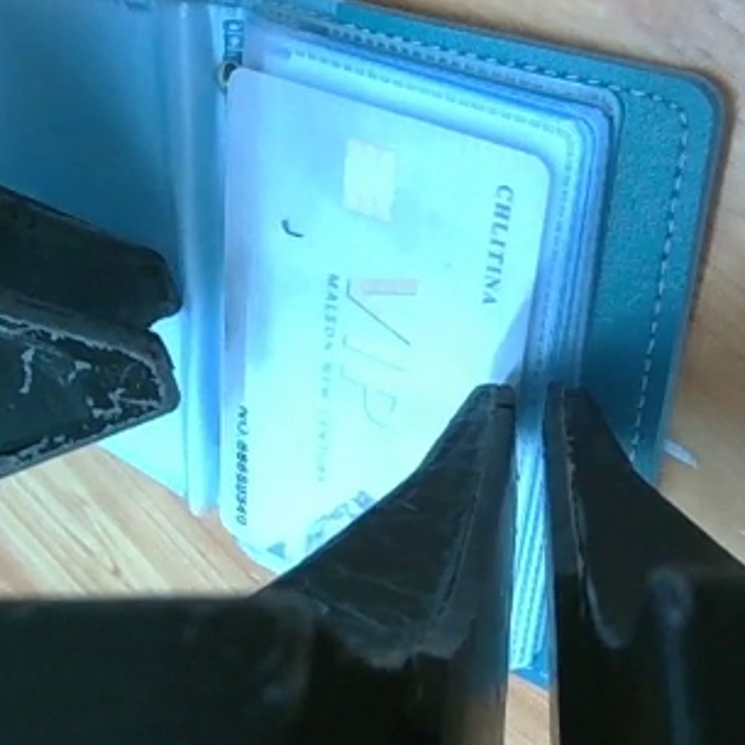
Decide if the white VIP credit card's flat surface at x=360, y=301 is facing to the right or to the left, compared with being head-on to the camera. to the left
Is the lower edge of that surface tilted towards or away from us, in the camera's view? away from us
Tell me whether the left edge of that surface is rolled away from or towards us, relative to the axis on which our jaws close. away from us
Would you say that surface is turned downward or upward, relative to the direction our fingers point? upward
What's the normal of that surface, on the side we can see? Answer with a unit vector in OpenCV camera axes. x=-0.61, y=0.37, z=-0.70
